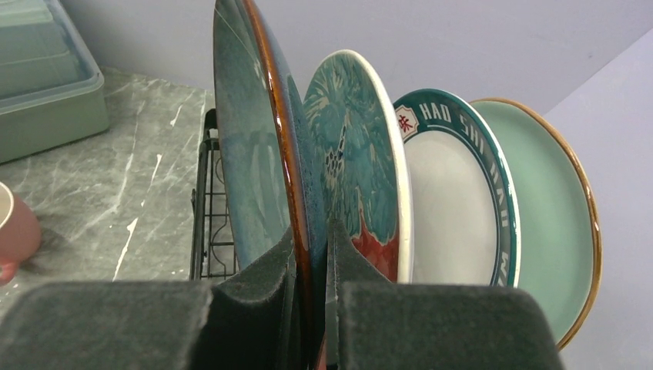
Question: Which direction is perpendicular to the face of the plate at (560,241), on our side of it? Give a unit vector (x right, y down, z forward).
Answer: x=-0.94, y=0.00, z=-0.34

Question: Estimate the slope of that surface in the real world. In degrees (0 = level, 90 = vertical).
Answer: 89°

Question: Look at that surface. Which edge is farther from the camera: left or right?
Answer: Left

